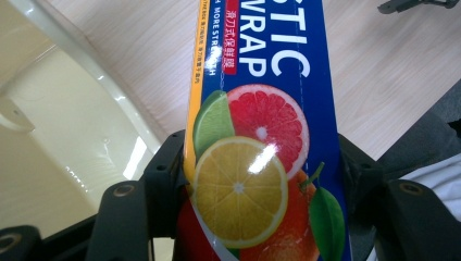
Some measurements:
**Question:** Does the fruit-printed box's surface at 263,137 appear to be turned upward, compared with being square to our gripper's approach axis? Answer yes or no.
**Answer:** Yes

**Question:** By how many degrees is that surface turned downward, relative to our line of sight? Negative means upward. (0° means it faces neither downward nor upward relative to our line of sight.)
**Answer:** -16

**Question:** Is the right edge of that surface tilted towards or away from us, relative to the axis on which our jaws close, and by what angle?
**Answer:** 2° away from us

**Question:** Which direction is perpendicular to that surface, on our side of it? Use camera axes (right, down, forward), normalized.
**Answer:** x=0.04, y=-0.31, z=-0.95

